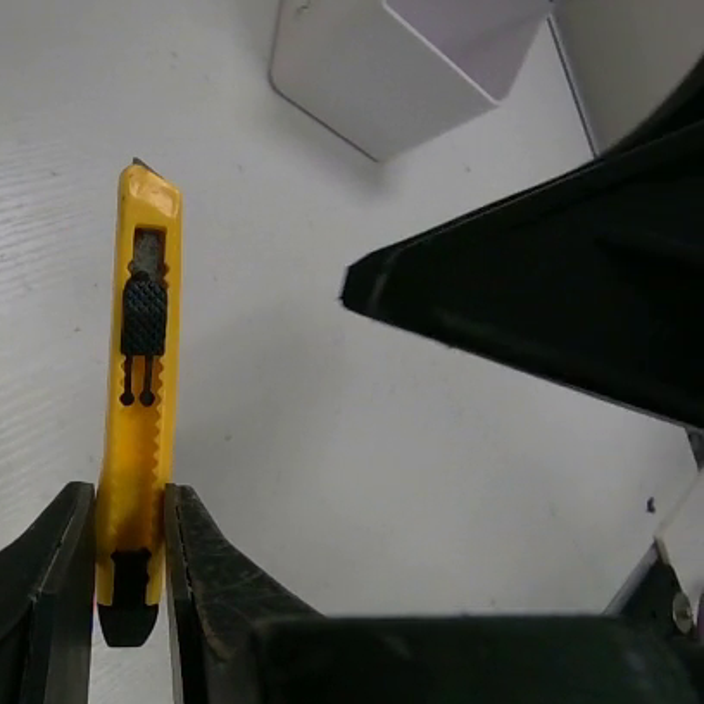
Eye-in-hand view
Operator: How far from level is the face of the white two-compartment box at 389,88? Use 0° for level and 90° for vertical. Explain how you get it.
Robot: Normal (right, down, forward): (-0.13, 0.93, -0.35)
Up: (0.74, -0.20, -0.64)
Result: 87 degrees.
